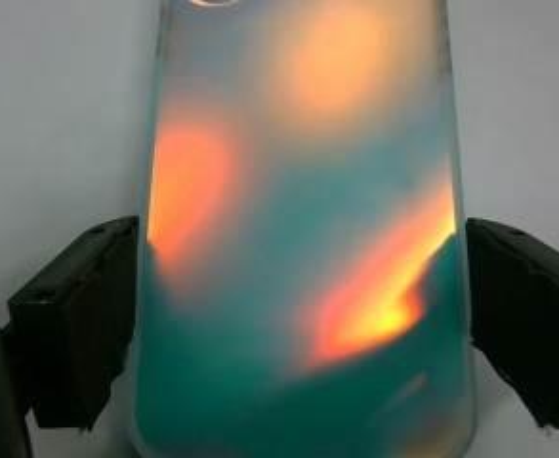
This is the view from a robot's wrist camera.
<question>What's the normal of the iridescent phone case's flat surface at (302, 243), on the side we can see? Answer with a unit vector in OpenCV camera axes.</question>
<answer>x=0.03, y=-0.22, z=-0.98</answer>
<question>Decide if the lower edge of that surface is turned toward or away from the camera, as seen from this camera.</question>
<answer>Toward.</answer>
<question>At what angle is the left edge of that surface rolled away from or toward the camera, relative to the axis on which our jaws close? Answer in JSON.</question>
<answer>{"direction": "away", "degrees": 1}</answer>
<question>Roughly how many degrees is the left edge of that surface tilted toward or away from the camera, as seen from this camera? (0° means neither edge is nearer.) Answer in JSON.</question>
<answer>{"direction": "toward", "degrees": 5}</answer>
